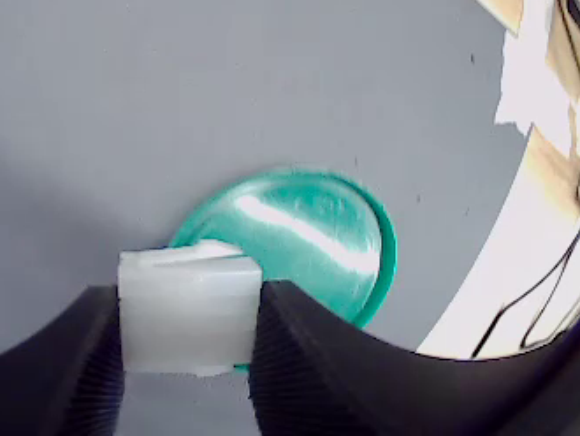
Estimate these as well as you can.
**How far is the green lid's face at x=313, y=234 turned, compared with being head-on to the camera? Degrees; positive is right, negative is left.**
19

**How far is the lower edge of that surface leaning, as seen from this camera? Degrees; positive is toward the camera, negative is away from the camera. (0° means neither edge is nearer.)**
-12

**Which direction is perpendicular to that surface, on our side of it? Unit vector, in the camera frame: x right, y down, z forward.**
[0.27, 0.17, -0.95]

